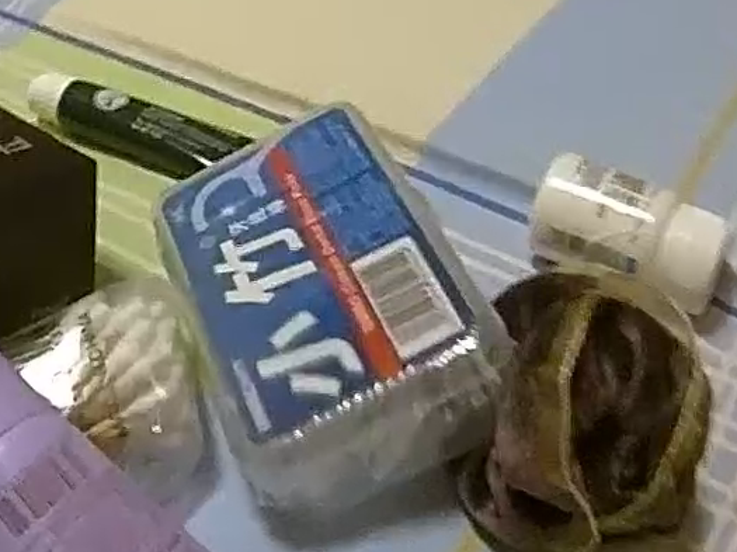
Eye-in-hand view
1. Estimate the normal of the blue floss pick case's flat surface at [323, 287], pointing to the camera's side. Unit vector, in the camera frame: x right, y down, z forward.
[-0.29, -0.59, -0.76]
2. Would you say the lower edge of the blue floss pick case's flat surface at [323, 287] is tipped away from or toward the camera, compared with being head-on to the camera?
toward
